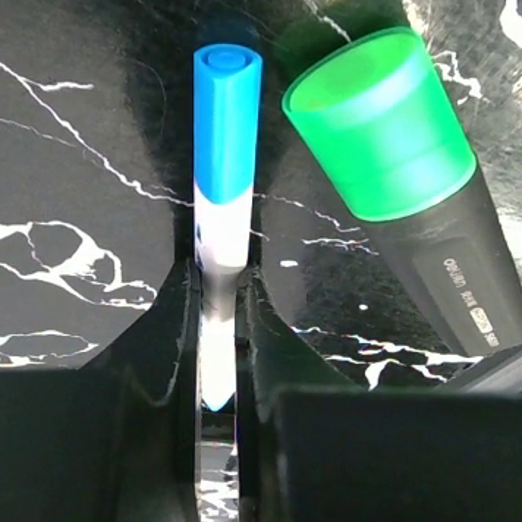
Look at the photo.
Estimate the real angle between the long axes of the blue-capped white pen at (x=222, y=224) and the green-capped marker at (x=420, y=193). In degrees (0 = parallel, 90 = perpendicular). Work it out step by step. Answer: Ends: lower (x=216, y=409); upper (x=228, y=44)
Axis, upper to lower (right, down, forward): x=-0.07, y=0.66, z=0.75
Other ends: upper (x=349, y=44); lower (x=496, y=351)
Other axis, lower to upper: x=-0.47, y=-0.53, z=-0.71
Result: 32 deg
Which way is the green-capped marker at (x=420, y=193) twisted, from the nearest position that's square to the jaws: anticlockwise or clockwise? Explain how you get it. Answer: Ends: upper (x=349, y=44); lower (x=496, y=351)
Axis, lower to upper (right, down, forward): x=-0.47, y=-0.53, z=-0.71
Fingers: x=-0.03, y=-0.83, z=0.56
Result: anticlockwise
